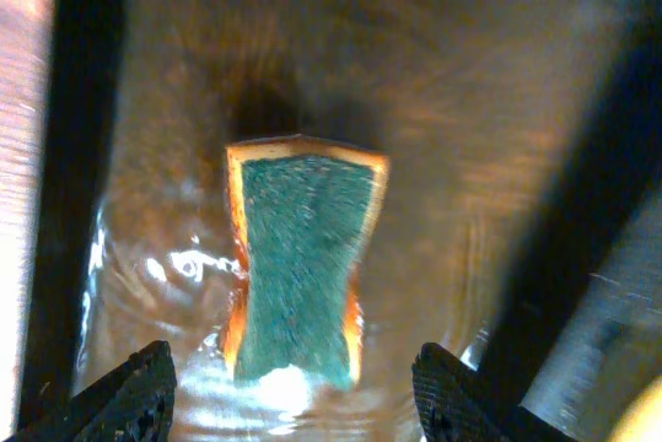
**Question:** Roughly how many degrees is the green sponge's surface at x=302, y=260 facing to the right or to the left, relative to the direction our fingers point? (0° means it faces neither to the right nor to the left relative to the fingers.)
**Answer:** right by 5 degrees

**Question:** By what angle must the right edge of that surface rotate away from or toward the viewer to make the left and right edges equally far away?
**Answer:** turn it toward the viewer by 6 degrees

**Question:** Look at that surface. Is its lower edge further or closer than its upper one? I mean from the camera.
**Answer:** further

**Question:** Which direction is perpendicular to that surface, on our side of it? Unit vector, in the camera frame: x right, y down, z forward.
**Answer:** [0.17, 0.32, -0.93]

